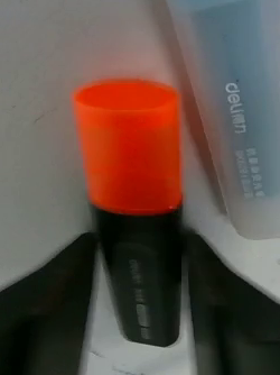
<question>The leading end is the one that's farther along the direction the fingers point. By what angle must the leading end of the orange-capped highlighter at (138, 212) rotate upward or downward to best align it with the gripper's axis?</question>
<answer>turn it downward by 75 degrees</answer>
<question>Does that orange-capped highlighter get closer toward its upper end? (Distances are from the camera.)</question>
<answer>yes</answer>
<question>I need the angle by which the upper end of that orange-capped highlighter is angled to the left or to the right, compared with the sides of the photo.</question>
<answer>to the left by 7 degrees</answer>
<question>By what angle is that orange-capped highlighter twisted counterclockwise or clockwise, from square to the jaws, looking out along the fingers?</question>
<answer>counterclockwise by 4 degrees</answer>
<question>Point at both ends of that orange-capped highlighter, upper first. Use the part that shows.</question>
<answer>(120, 79) and (155, 347)</answer>
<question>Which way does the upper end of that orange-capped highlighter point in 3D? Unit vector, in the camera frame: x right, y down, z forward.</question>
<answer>x=-0.10, y=-0.81, z=-0.57</answer>
